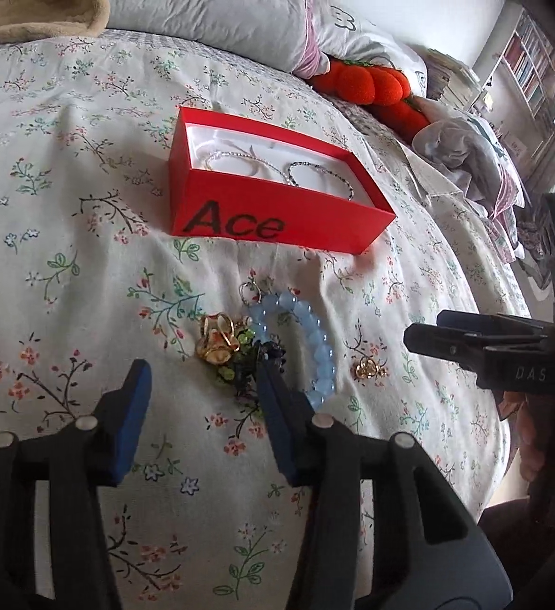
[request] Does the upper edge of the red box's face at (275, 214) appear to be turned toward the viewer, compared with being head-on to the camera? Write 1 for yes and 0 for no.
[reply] 1
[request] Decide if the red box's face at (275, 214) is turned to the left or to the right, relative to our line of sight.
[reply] To the right.
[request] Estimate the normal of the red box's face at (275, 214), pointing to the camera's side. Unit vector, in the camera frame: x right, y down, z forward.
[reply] [0.23, 0.88, -0.42]
